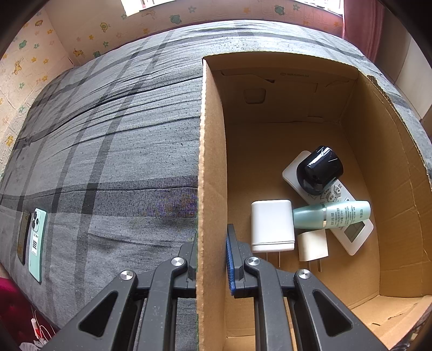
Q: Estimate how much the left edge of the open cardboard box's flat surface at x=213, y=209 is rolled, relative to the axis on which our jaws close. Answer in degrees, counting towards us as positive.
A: 67
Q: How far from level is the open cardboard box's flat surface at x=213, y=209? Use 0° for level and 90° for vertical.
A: 74°
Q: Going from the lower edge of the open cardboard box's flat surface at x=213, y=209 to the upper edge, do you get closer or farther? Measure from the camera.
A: Farther
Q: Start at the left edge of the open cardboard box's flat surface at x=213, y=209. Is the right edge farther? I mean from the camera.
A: Yep
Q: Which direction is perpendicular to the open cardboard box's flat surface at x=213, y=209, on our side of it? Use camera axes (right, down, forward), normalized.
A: [0.93, -0.18, -0.31]
